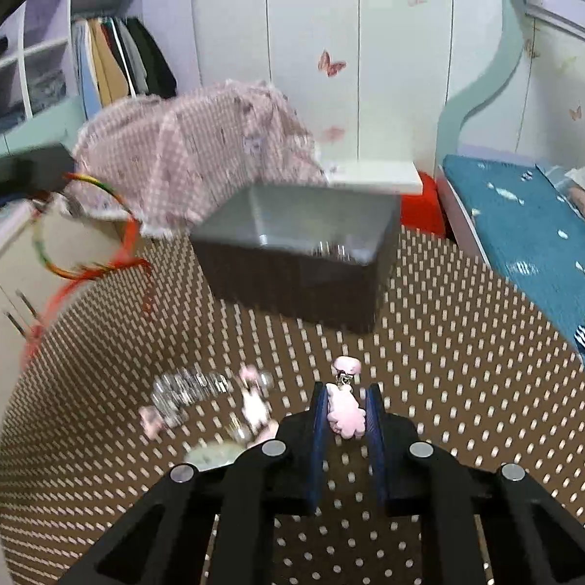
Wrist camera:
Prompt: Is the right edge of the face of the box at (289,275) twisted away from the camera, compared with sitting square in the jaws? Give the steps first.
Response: Normal (right, down, forward): [-0.42, 0.67, -0.61]
Line between the fingertips: [0.99, 0.00, -0.17]
Result: No

